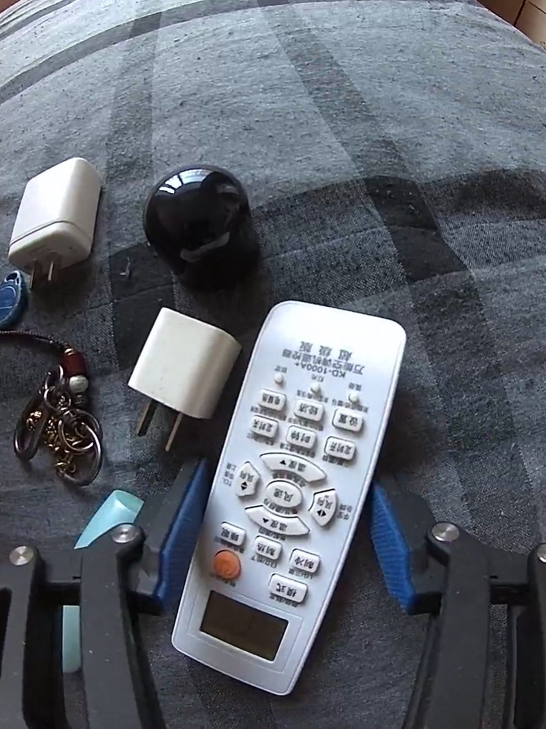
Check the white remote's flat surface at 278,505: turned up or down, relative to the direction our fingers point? Up.
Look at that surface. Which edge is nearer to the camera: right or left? The right edge.
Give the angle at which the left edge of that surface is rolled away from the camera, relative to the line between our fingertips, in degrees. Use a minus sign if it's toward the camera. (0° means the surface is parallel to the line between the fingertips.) 14
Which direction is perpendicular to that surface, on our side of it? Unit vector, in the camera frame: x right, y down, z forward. (-0.26, -0.22, -0.94)
